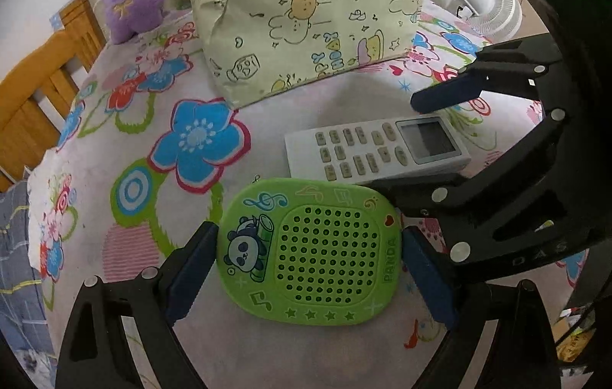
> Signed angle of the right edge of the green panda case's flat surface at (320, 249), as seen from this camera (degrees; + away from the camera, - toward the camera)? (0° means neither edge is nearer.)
5
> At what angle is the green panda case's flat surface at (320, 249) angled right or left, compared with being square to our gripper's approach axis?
2 degrees right
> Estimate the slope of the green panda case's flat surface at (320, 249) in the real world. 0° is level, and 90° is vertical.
14 degrees
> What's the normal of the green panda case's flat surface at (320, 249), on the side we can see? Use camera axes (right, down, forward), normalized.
[0.02, -0.19, -0.98]
